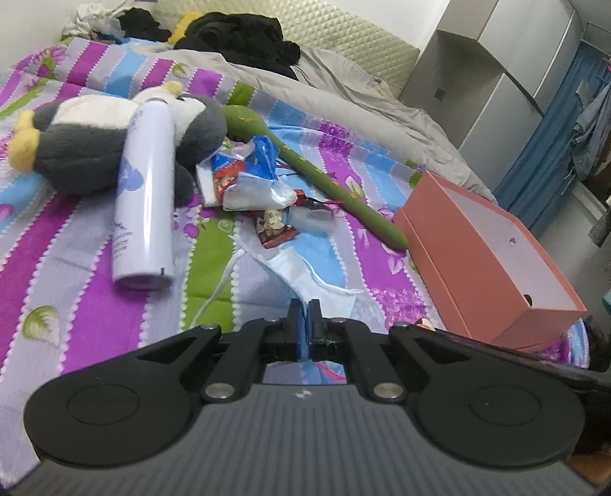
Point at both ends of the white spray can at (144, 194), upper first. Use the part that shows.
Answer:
(159, 100) and (142, 289)
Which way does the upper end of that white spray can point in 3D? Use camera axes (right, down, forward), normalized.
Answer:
[-0.20, -0.92, 0.33]
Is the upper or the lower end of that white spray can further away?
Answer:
upper
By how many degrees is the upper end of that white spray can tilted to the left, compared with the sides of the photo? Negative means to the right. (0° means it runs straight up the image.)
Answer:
-5
